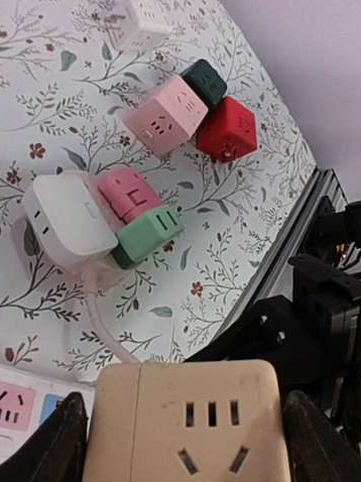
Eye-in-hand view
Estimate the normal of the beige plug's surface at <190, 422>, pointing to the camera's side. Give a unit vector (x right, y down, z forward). (-0.01, -0.61, -0.79)
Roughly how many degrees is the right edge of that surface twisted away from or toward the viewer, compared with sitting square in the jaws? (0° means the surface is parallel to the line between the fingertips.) 0 degrees
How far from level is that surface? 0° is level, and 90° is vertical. 46 degrees
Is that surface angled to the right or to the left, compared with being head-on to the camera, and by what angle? 1 degree right
